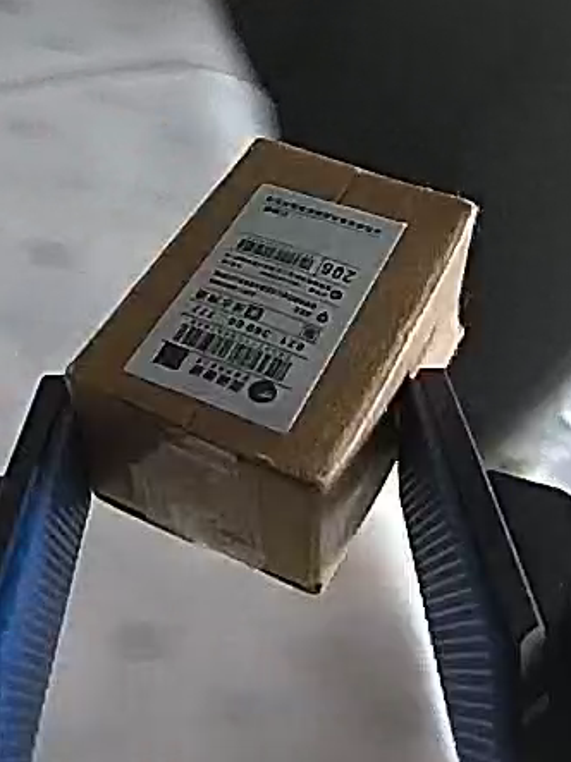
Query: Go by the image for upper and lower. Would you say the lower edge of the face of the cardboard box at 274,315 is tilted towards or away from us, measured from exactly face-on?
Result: Towards
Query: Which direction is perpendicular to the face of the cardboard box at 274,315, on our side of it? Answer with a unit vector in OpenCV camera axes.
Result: (-0.02, -0.58, -0.81)
